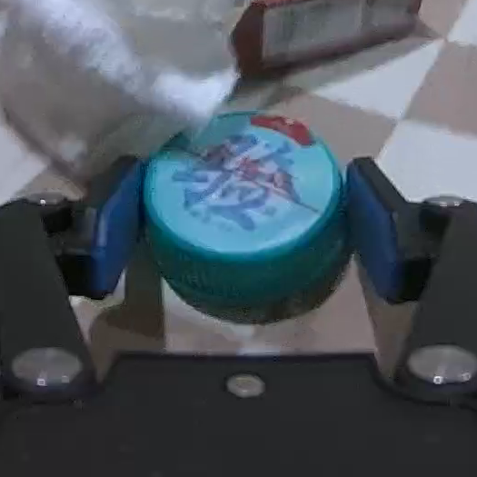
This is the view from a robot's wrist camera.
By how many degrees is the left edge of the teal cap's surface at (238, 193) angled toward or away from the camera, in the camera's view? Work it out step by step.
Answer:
Normal (right, down, forward): x=-0.08, y=-0.59, z=-0.80
Result: Away by 6°
